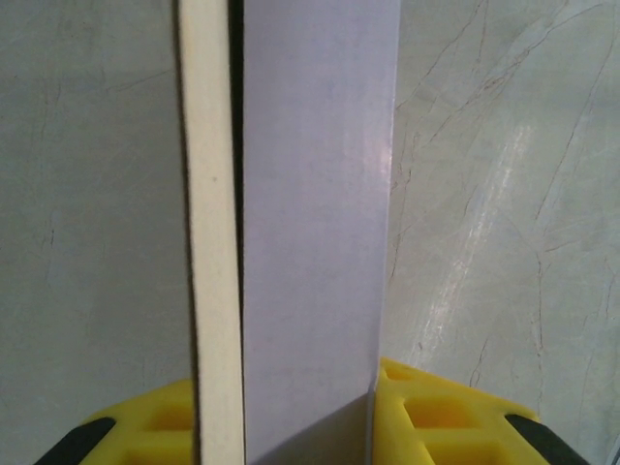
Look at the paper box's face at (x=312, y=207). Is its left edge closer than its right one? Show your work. Normal (right, down, forward): [0.21, 0.12, -0.97]
Result: Yes.
